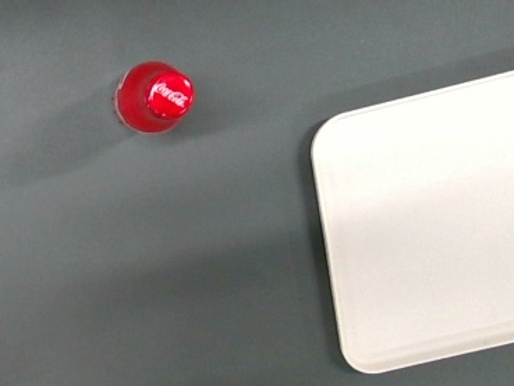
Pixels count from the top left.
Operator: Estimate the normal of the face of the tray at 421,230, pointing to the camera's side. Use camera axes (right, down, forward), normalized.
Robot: x=0.35, y=0.14, z=-0.93
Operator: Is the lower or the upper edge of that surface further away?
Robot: Lower.
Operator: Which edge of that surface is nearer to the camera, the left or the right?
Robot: Left.
